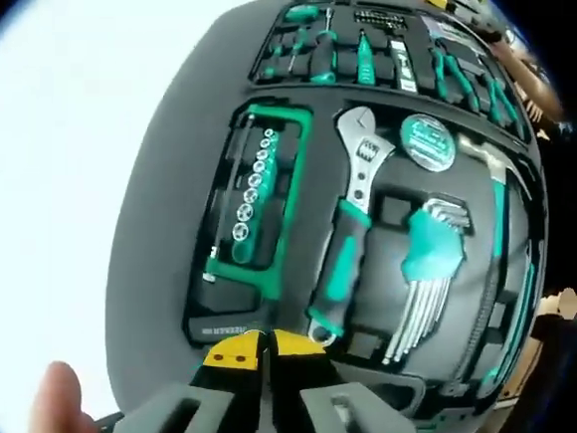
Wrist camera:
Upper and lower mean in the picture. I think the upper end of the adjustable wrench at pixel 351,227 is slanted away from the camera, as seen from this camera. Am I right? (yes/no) Yes.
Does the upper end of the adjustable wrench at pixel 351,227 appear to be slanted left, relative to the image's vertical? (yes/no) No.
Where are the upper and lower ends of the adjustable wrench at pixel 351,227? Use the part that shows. 366,107 and 316,343
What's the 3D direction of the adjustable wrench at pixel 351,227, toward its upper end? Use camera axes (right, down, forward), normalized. x=0.24, y=-0.96, z=0.14
